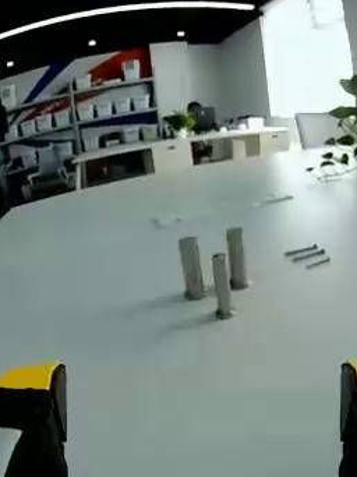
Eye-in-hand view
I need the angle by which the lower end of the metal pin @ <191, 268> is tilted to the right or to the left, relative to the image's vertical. 8 degrees right.
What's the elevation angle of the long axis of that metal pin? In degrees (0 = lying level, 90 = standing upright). 88 degrees.
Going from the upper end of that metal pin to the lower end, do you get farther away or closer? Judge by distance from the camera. Farther away.
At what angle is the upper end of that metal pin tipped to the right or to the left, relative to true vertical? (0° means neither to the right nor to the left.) 0 degrees.
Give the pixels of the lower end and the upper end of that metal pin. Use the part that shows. <196, 299> and <187, 237>
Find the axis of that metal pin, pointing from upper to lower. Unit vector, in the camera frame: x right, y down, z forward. [0.14, 0.93, 0.35]
